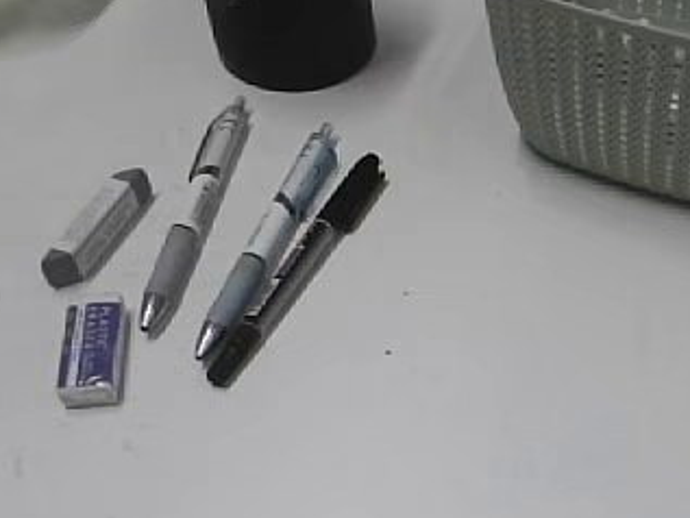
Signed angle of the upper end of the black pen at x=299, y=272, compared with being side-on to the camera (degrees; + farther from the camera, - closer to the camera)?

35

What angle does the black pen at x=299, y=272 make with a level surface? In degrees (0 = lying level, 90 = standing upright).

0 degrees.

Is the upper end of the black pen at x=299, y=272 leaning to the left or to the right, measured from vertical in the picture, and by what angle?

38 degrees right.

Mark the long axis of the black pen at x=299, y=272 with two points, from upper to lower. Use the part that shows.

x=383, y=162 and x=213, y=383

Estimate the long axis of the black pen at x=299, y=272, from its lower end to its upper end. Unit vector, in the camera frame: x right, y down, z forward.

x=0.48, y=-0.65, z=0.59

